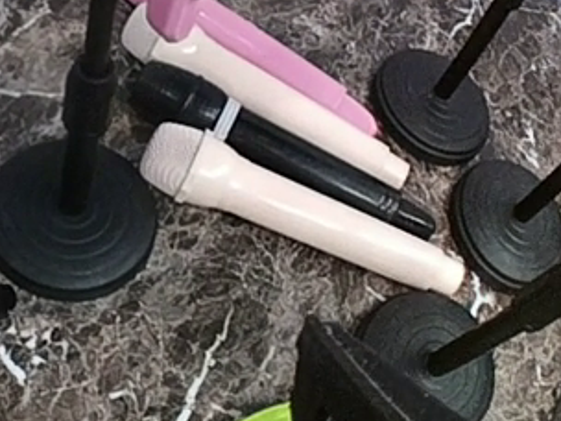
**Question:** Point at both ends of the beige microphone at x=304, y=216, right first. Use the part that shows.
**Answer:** x=461, y=283 and x=148, y=146

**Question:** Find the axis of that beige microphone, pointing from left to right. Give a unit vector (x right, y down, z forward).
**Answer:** x=0.88, y=0.40, z=0.26

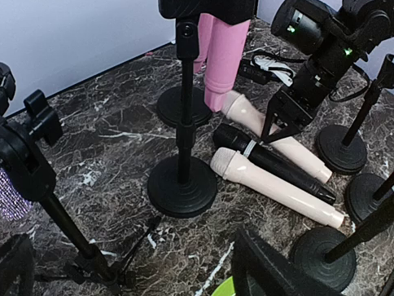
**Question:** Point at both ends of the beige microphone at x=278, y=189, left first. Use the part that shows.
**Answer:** x=214, y=155 and x=342, y=223

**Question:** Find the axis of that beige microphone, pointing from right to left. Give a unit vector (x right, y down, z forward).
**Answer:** x=-0.87, y=-0.47, z=0.16

